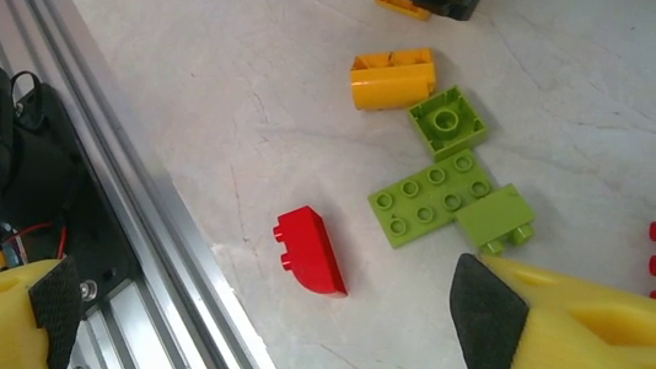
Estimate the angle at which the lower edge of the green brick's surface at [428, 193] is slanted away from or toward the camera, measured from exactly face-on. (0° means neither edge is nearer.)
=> toward by 15 degrees
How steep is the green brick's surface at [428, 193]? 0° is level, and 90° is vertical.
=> 1 degree
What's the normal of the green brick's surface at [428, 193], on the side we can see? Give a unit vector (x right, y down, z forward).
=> x=-0.24, y=-0.27, z=-0.93
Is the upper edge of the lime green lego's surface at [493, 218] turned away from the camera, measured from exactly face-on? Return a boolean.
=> true
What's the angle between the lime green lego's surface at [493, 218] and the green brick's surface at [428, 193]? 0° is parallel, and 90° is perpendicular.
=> 1 degree
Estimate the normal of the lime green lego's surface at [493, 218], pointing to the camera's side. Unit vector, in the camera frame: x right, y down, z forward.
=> x=-0.22, y=-0.26, z=-0.94
